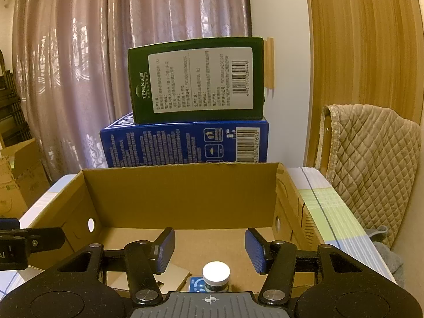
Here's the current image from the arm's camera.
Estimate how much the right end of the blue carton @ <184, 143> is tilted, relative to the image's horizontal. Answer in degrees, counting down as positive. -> -2
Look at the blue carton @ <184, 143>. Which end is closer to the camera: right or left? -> right
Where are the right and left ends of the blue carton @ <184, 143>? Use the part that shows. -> <268, 141> and <100, 148>
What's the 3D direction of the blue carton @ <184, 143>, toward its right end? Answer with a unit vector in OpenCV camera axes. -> x=1.00, y=-0.02, z=-0.09
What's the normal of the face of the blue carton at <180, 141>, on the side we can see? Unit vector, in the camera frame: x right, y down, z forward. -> x=-0.07, y=0.40, z=-0.91
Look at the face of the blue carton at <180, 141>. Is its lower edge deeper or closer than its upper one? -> deeper
